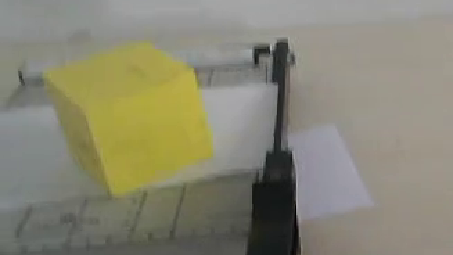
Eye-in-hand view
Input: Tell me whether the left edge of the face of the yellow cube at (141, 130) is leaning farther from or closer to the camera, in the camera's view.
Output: Closer.
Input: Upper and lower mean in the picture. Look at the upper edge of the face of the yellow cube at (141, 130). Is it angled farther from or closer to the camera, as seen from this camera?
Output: Closer.
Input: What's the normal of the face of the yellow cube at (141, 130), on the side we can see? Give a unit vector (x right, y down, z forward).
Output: x=0.47, y=0.41, z=-0.78
